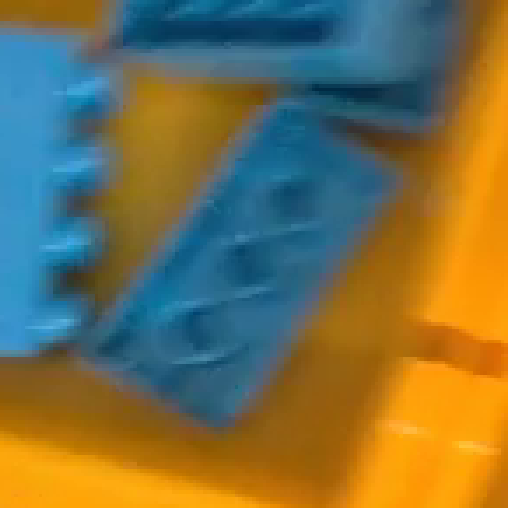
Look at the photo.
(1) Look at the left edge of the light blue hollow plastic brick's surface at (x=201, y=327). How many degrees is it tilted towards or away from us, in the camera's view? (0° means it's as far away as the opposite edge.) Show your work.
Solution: Normal (right, down, forward): x=-0.10, y=-0.05, z=-0.99
Result: away from us by 8°
